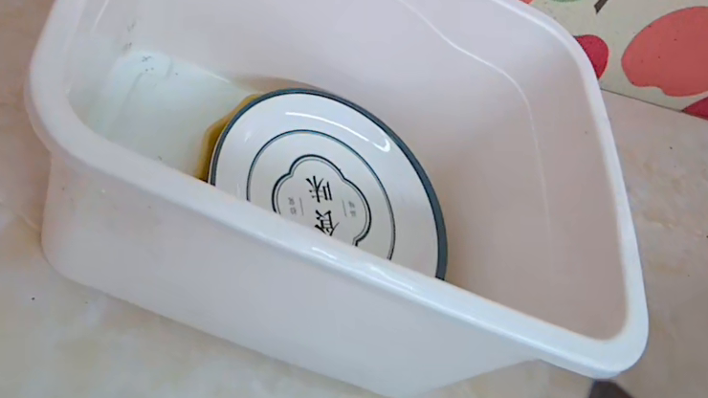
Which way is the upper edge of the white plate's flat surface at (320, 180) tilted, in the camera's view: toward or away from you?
Away from me
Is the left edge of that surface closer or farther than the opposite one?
Closer
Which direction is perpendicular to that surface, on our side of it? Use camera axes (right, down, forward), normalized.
(0.46, -0.41, -0.79)
